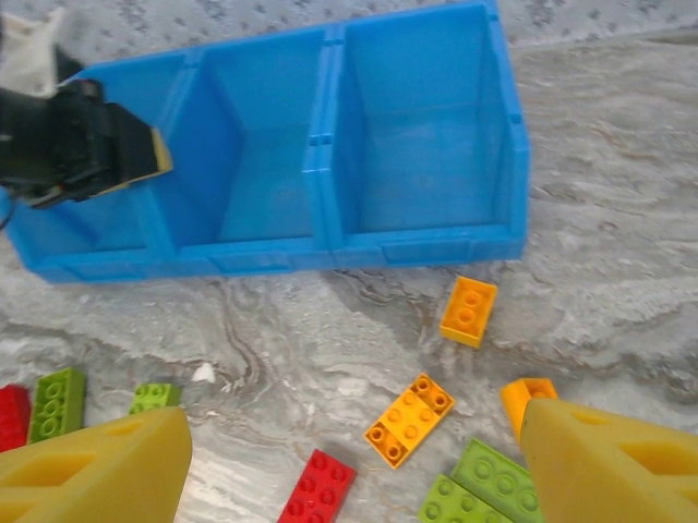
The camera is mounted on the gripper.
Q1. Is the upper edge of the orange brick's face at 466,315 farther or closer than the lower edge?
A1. farther

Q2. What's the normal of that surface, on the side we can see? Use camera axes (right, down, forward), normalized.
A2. (-0.24, -0.46, -0.86)

